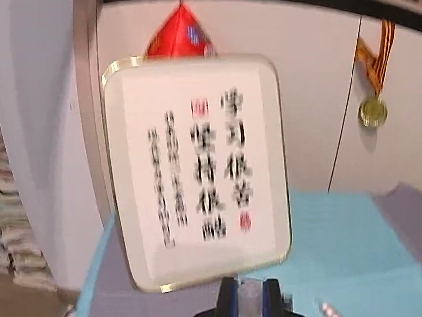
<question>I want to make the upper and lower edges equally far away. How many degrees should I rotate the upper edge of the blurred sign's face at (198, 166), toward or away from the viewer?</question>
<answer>Turn it 1° away from the viewer.</answer>
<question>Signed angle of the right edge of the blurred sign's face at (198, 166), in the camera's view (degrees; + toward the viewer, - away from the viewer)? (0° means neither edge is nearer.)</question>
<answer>-13</answer>
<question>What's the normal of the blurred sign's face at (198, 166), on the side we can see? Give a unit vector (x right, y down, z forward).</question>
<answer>(0.26, 0.00, -0.97)</answer>
